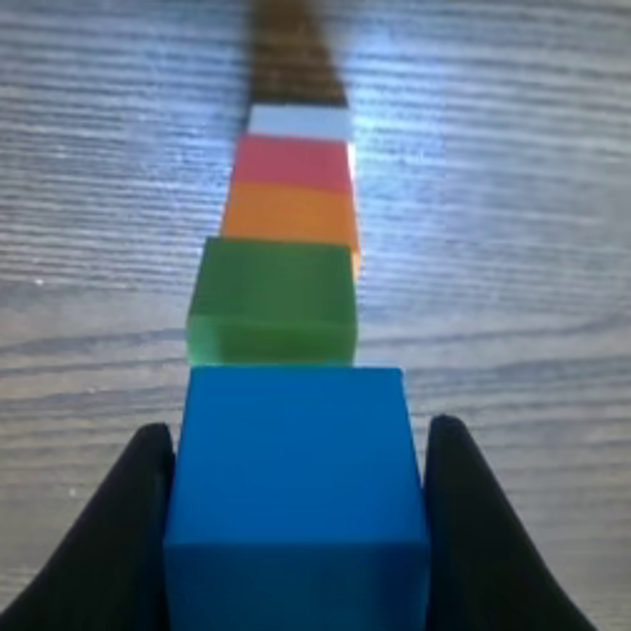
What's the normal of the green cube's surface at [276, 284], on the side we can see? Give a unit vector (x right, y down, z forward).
(0.07, -0.74, -0.67)

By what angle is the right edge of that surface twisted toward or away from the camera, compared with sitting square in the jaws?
Away by 2 deg

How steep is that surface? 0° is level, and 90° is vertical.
80 deg

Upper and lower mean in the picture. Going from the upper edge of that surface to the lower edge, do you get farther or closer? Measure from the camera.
Closer

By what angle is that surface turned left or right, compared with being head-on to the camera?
Right by 4 deg

